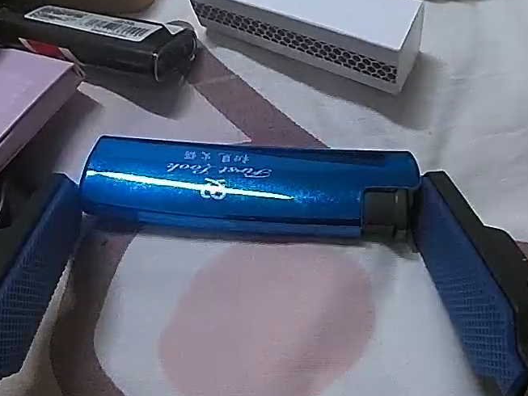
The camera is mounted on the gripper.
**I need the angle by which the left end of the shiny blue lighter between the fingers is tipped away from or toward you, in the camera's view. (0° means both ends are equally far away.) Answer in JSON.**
{"direction": "away", "degrees": 13}

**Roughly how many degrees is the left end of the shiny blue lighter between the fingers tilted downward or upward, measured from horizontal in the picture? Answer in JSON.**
{"direction": "up", "degrees": 5}

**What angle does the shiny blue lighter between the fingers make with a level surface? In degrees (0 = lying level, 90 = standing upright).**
4°

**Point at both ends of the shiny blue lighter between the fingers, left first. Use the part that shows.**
(80, 171) and (421, 199)

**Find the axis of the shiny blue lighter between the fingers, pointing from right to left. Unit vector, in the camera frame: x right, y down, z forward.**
[-0.98, -0.08, 0.17]

